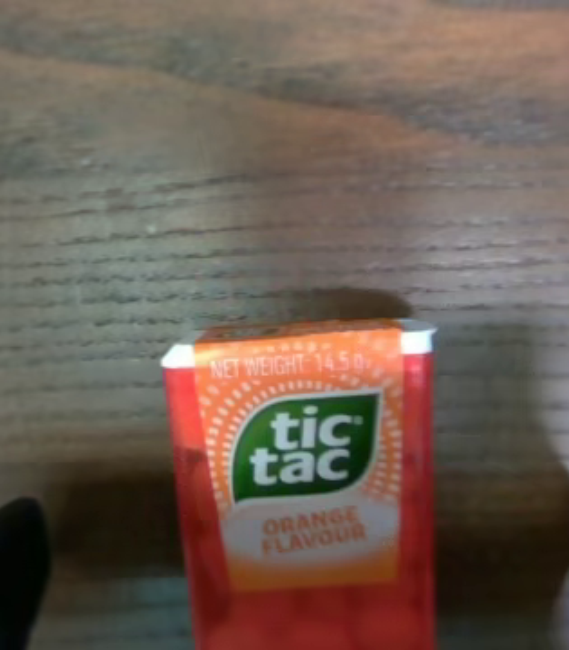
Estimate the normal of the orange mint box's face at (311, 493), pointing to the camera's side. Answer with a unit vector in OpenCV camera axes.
x=-0.02, y=0.14, z=-0.99
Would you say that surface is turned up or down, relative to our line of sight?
down
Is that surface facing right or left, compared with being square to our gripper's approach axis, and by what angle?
right by 4°
